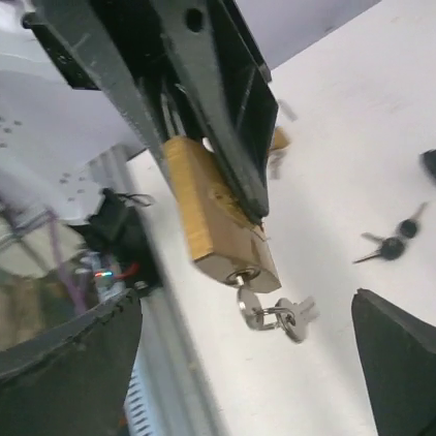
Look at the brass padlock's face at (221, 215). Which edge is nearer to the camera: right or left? Left
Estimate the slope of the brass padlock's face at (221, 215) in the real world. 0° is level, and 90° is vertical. 75°
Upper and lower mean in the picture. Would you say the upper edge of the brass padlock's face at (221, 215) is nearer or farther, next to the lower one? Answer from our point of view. Farther
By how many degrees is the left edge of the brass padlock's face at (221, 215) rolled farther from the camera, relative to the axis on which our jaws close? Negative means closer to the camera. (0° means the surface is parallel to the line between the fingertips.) -54
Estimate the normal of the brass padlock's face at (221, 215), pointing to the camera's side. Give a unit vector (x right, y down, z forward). x=0.77, y=-0.45, z=-0.44
